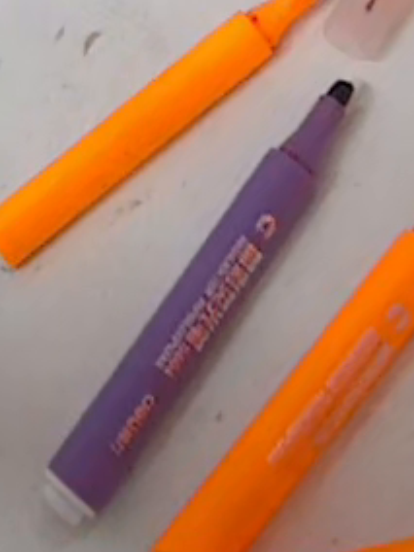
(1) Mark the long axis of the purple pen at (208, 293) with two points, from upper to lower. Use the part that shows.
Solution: (350, 83) and (59, 514)
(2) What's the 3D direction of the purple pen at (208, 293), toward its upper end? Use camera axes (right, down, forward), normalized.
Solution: x=0.59, y=-0.79, z=0.13
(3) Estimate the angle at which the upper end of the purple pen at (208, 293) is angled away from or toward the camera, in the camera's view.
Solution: Away by 7°.
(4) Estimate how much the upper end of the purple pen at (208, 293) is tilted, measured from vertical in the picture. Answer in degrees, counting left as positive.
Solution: -34
